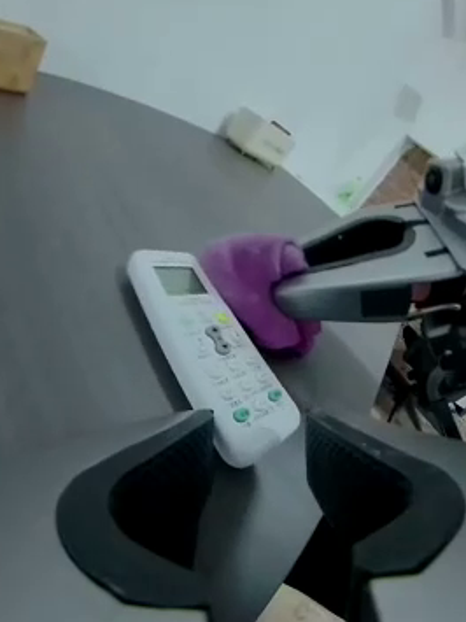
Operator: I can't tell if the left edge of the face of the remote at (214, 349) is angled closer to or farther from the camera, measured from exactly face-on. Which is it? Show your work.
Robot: Normal (right, down, forward): (0.47, -0.61, -0.64)
Result: closer to the camera
